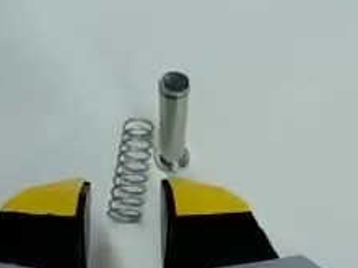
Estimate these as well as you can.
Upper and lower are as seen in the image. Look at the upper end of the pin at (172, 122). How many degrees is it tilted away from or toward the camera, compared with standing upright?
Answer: 2 deg toward
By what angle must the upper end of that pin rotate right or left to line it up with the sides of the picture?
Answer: Turn it 2 deg left
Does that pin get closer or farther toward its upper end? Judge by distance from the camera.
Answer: Closer
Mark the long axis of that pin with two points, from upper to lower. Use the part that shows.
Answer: (173, 72) and (170, 172)
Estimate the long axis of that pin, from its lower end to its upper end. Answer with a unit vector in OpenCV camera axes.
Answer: [0.03, -0.55, -0.84]
